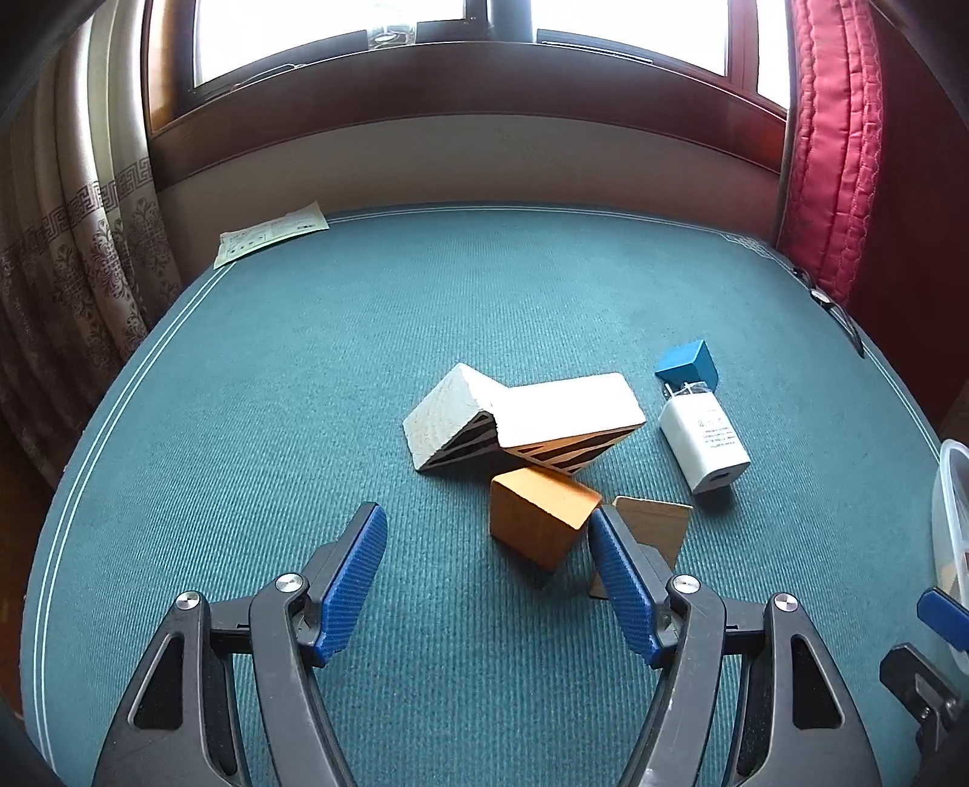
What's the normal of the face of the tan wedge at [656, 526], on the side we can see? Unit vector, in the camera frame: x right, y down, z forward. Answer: [-0.22, -0.30, -0.93]
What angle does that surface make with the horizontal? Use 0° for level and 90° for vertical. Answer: 30°
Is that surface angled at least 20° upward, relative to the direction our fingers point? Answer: yes
